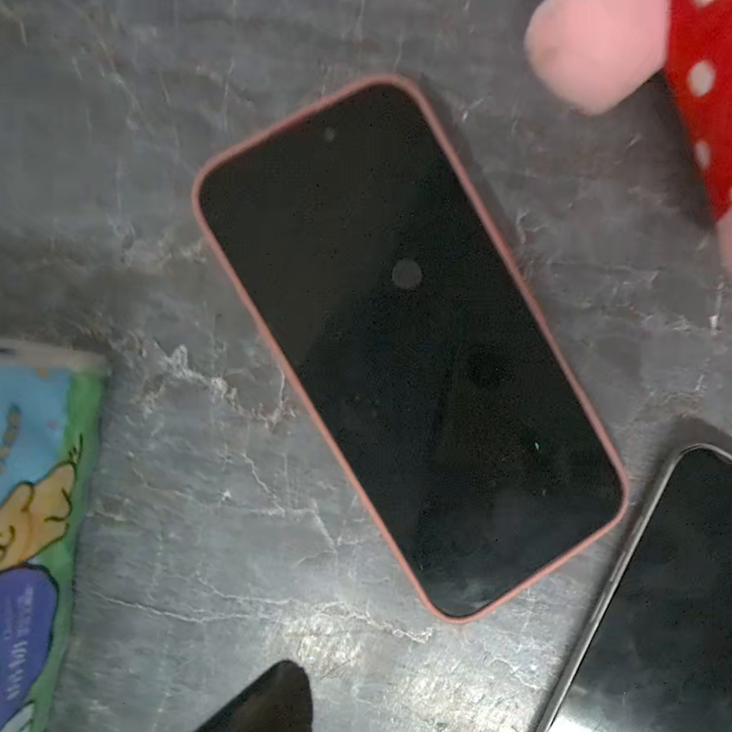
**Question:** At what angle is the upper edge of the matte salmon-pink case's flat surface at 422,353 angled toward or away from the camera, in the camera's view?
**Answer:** 4 degrees away from the camera

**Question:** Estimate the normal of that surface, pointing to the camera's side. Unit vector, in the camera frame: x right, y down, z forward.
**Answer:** (-0.18, -0.05, -0.98)

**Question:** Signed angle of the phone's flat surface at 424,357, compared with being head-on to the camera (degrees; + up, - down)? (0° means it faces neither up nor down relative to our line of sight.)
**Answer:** 4

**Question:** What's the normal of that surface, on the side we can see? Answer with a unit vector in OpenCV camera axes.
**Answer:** (-0.18, -0.05, -0.98)

